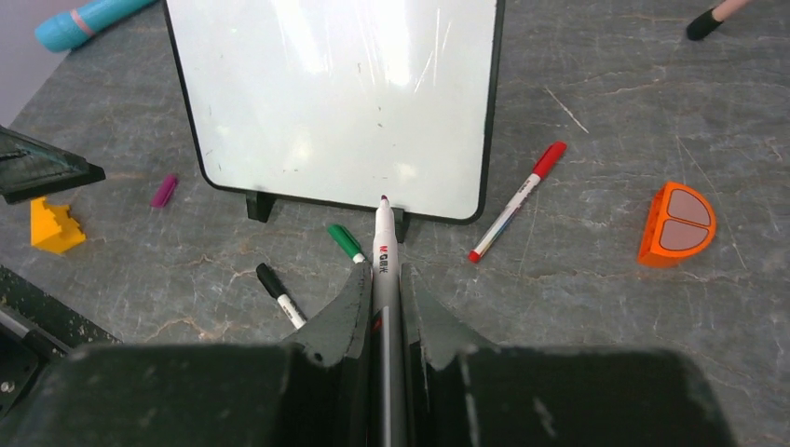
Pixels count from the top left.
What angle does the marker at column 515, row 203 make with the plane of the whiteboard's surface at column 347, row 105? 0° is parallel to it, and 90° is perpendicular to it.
42 deg
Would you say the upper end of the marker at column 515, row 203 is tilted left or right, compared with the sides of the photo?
Right
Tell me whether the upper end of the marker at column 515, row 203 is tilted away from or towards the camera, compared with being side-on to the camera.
Away
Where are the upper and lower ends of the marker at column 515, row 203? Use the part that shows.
column 562, row 142 and column 471, row 261
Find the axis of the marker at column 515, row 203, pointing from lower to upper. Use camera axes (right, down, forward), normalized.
[0.62, -0.77, 0.16]
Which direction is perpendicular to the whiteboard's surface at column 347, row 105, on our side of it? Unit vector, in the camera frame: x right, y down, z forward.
[-0.33, 0.43, -0.84]
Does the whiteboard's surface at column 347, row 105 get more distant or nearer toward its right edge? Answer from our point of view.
Nearer
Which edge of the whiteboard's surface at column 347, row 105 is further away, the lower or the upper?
Lower
